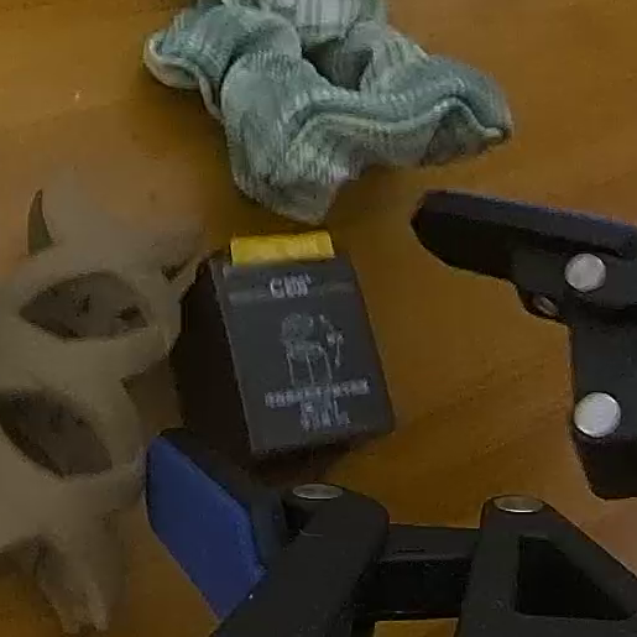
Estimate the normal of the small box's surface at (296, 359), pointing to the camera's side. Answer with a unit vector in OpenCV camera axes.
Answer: x=0.42, y=-0.38, z=-0.83
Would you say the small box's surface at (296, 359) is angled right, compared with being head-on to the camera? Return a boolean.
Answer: true
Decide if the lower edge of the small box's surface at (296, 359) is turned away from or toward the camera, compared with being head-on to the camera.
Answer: toward the camera
